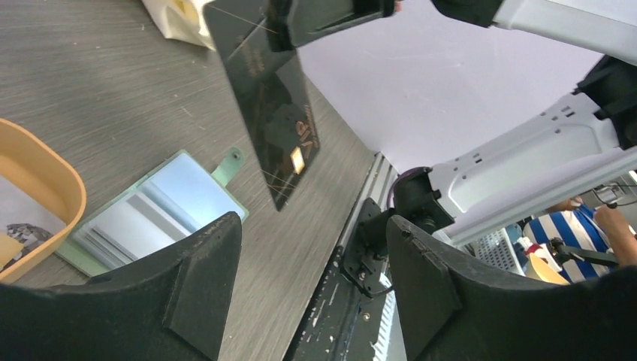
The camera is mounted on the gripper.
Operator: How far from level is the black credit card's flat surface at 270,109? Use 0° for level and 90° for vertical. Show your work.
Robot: Normal (right, down, forward): x=0.78, y=0.10, z=-0.61
Up: x=0.68, y=-0.51, z=-0.52
Result: 36°
